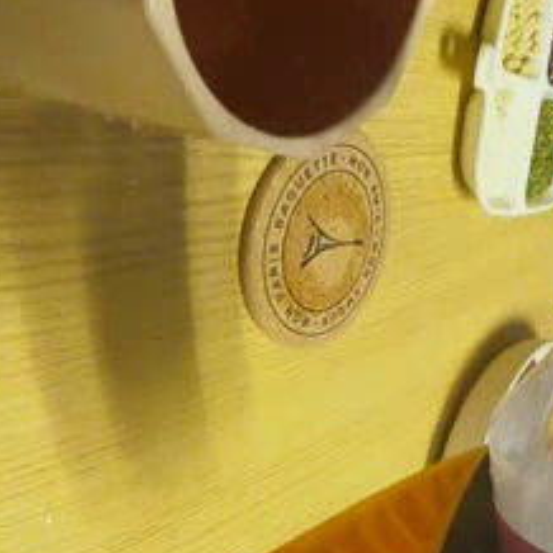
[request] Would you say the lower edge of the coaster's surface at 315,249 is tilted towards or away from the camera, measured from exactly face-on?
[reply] Away.
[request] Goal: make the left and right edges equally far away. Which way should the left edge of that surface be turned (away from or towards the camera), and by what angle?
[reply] Turn it 56° away from the camera.
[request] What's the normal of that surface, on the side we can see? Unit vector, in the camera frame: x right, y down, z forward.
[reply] x=0.79, y=0.20, z=-0.58
